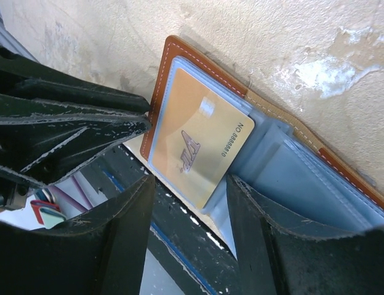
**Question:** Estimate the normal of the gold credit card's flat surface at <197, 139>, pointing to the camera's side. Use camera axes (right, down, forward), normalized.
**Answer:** x=-0.68, y=0.36, z=-0.64

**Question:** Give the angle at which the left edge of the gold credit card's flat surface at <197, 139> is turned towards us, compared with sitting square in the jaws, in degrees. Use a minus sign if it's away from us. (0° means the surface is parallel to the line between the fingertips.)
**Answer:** -42

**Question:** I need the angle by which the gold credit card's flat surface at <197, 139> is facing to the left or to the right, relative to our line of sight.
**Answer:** 45° to the left

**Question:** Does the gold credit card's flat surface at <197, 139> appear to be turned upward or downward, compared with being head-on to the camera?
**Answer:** downward

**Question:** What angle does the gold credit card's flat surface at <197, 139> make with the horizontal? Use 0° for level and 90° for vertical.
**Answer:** 3°

